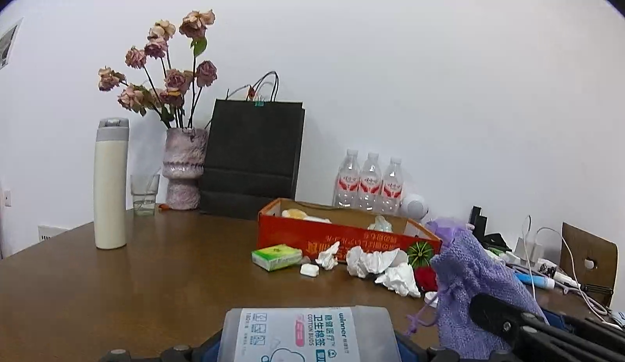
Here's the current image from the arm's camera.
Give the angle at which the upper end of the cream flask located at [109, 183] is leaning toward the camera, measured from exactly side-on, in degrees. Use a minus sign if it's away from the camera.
7
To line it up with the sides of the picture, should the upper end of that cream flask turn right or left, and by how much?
Turn it left by 1 degree
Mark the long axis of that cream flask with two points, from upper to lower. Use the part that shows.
[114, 117] and [112, 249]
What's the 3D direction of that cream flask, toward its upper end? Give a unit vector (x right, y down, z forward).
x=0.15, y=-0.99, z=-0.08
